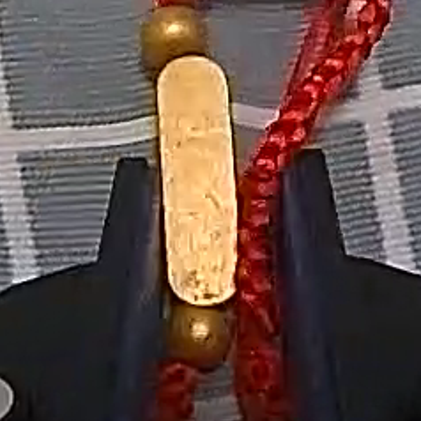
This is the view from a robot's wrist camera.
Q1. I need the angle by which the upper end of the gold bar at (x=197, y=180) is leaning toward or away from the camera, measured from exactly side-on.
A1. Away by 31 degrees.

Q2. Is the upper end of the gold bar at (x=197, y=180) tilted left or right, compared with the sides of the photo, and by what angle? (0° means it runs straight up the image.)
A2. Left by 3 degrees.

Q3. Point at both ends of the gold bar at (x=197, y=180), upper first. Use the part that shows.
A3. (x=189, y=55) and (x=204, y=306)

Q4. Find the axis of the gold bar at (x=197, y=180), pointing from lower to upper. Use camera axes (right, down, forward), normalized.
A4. [-0.06, -0.88, 0.48]

